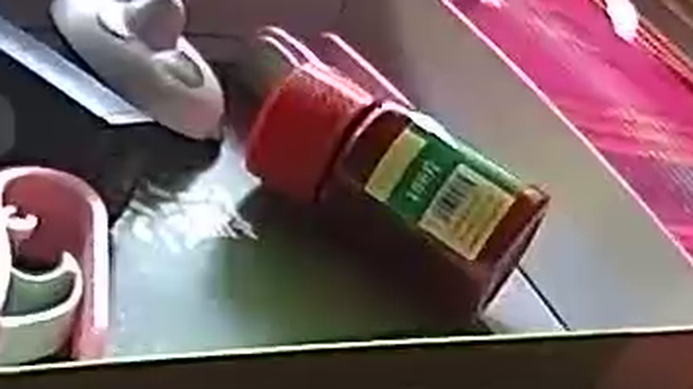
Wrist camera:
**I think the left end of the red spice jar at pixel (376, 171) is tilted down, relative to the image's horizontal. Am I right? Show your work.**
Ends: left (234, 80); right (515, 267)
Result: no

